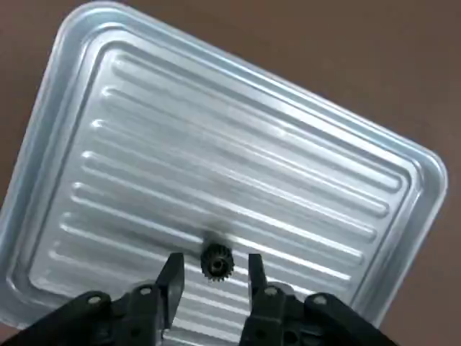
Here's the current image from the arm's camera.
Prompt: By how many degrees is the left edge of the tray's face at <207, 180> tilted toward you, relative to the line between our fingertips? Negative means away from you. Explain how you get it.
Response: Normal (right, down, forward): (0.13, 0.17, -0.98)
Line between the fingertips: (1.00, 0.00, -0.02)
Result: 9

